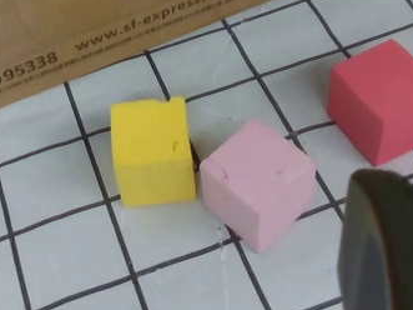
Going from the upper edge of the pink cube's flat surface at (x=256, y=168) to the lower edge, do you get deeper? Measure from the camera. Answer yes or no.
no
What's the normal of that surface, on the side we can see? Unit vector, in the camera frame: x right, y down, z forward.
(-0.05, -0.52, -0.86)
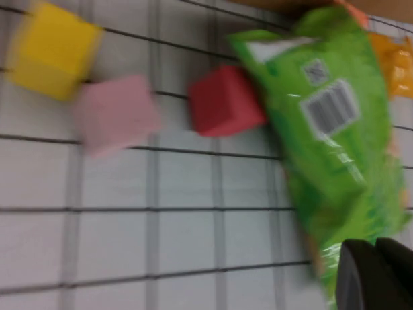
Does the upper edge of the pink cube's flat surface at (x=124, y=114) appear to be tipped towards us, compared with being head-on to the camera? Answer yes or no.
no
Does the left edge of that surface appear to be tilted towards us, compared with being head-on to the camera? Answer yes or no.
yes
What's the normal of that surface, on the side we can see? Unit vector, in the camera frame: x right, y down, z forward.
(0.45, -0.30, -0.84)
